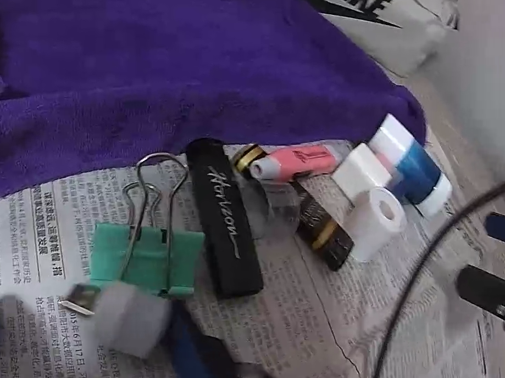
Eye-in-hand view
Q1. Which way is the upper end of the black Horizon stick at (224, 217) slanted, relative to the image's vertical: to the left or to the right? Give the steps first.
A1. Ends: upper (202, 138); lower (242, 297)
Result: left

